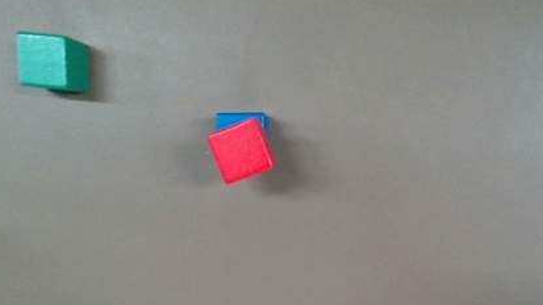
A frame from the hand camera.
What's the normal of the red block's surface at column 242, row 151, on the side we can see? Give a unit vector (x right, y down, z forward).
(-0.09, 0.02, -1.00)
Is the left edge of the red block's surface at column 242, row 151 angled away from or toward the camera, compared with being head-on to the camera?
Away
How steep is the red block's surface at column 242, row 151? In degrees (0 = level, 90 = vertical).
0°
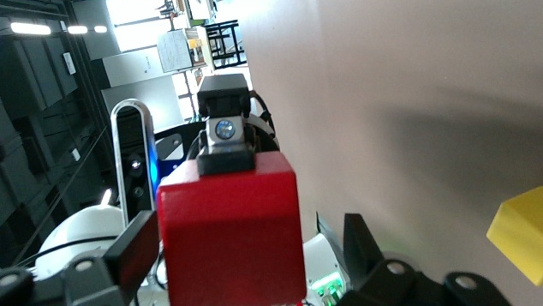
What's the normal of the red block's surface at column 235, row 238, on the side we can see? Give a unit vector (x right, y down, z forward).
(0.11, 0.11, -0.99)
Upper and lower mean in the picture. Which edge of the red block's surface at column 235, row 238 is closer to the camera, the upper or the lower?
Upper
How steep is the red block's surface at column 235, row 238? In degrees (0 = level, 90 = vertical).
83°
